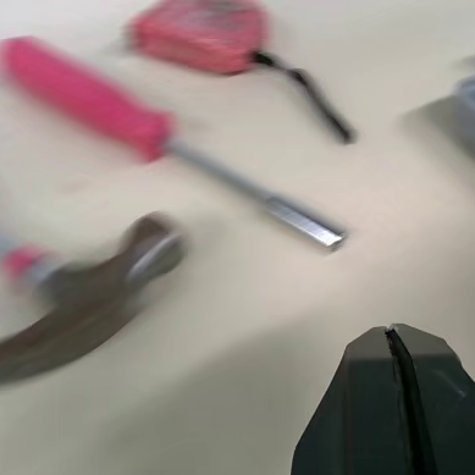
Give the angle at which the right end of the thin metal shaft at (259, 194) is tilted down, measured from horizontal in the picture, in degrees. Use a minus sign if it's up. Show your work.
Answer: Ends: right (342, 243); left (168, 141)
Result: 30
